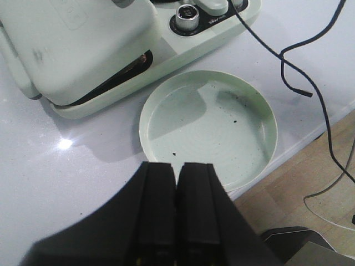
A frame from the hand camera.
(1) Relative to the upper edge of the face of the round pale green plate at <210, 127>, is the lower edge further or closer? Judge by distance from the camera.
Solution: Closer
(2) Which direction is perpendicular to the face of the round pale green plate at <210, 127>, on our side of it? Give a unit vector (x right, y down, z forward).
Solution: (0.00, -0.42, -0.91)
